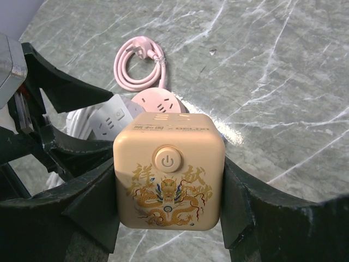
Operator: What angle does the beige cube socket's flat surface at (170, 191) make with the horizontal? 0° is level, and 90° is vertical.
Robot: 33°
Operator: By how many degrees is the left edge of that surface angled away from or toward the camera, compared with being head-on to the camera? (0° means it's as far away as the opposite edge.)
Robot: Away by 3°
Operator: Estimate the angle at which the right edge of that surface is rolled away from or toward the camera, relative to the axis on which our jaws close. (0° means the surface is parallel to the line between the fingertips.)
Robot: 0°
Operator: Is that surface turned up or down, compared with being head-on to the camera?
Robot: Down
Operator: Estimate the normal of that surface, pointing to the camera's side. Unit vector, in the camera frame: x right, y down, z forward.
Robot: [-0.03, 0.23, -0.97]
